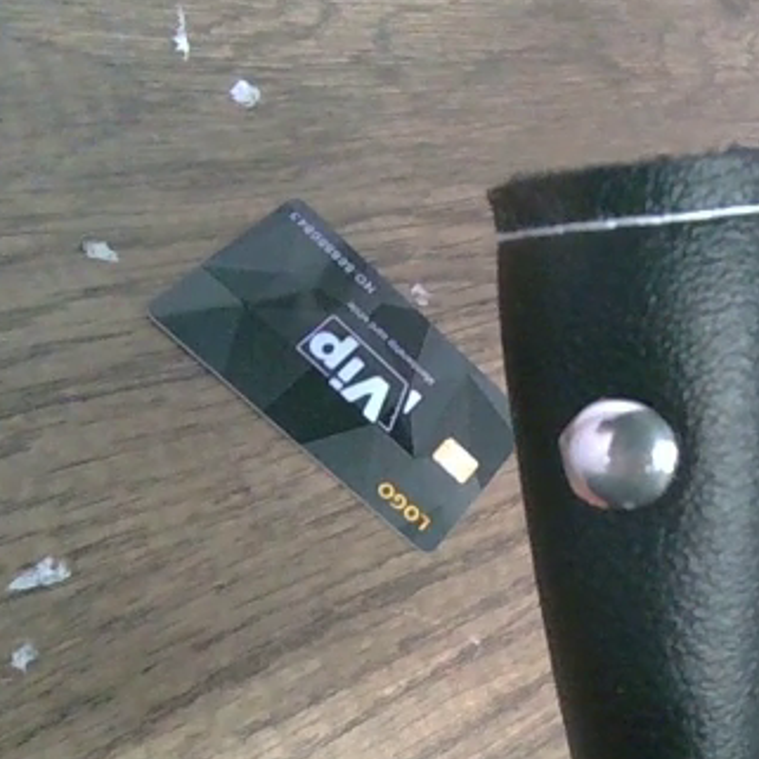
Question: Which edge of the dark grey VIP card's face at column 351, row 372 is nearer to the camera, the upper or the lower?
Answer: lower

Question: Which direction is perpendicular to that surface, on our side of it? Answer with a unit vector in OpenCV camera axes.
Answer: [0.37, -0.41, -0.84]

